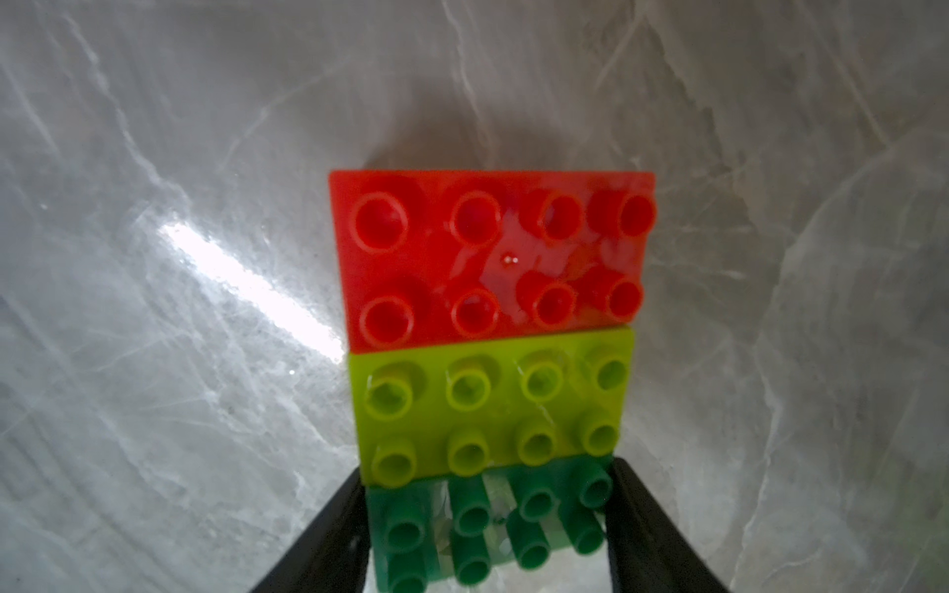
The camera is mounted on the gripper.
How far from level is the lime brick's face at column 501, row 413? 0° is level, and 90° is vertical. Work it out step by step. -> Normal (right, down, forward): (0.17, 0.30, -0.94)
Up: (0.16, 0.32, -0.93)
Result: 1 degree
